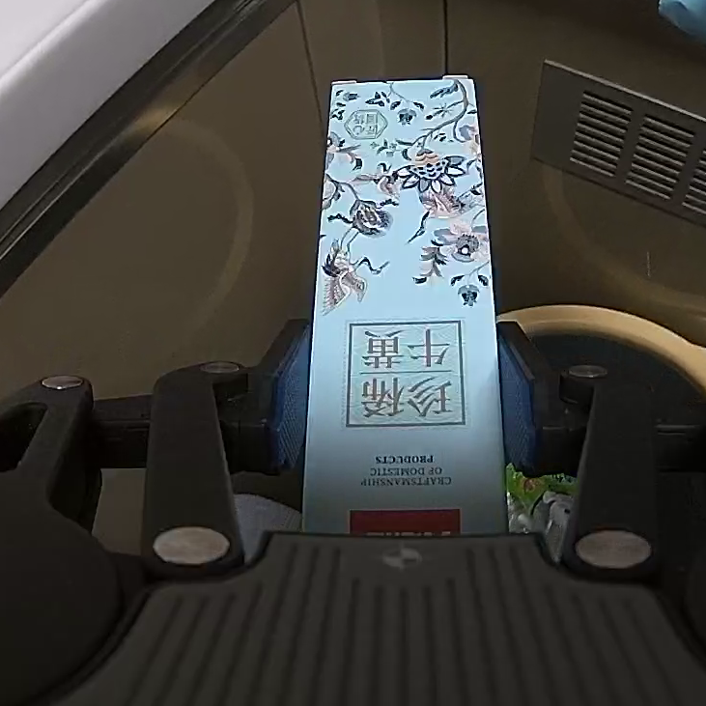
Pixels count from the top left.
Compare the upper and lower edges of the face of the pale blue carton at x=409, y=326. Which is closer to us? lower
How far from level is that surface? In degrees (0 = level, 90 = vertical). 2°
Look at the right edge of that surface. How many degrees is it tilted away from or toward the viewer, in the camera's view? 2° toward
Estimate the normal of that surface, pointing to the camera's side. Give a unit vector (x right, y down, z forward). x=-0.09, y=-0.44, z=-0.89
